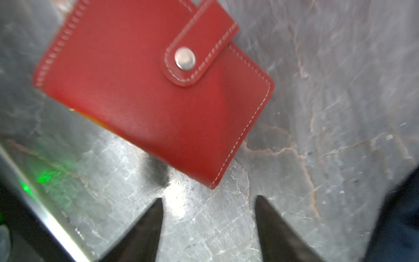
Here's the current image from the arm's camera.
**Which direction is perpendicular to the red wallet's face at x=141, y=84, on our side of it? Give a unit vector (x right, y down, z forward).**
[0.22, 0.18, -0.96]

